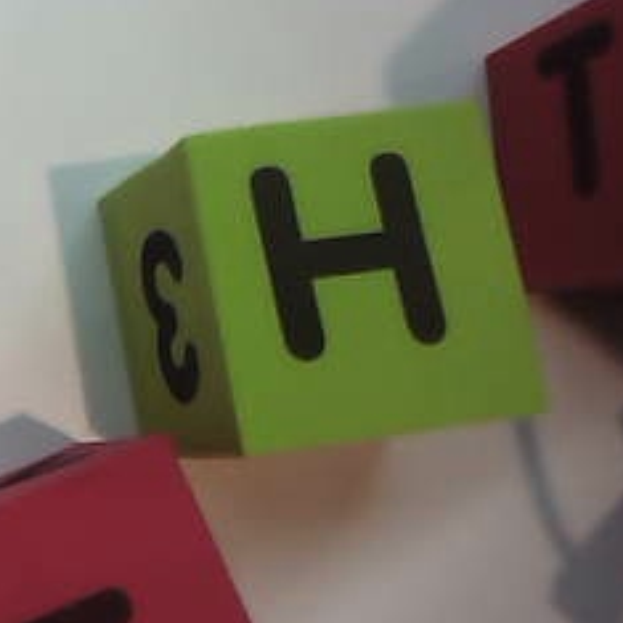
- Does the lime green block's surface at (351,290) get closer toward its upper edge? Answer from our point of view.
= No.
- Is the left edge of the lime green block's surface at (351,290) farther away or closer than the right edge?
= Closer.
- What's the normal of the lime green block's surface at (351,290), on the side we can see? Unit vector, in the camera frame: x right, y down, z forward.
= x=0.41, y=-0.15, z=-0.90
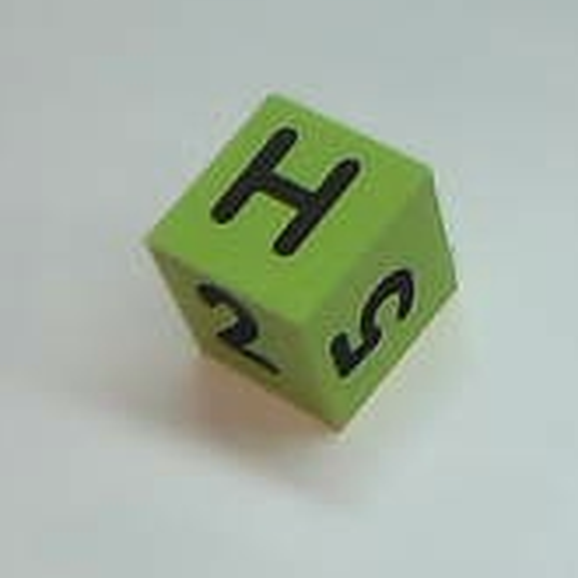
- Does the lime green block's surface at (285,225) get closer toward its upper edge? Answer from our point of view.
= No.
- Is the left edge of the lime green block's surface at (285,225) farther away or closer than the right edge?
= Farther away.
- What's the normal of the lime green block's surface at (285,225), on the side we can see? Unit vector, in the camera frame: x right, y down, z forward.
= x=-0.22, y=-0.57, z=-0.79
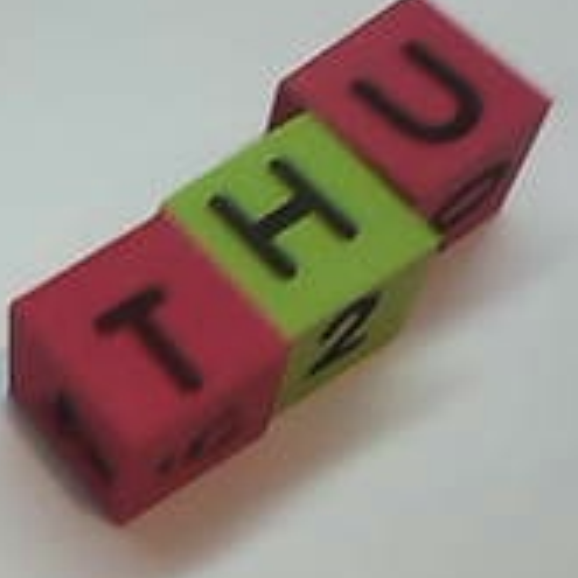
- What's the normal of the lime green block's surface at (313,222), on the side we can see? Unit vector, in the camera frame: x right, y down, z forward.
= x=0.15, y=-0.51, z=-0.85
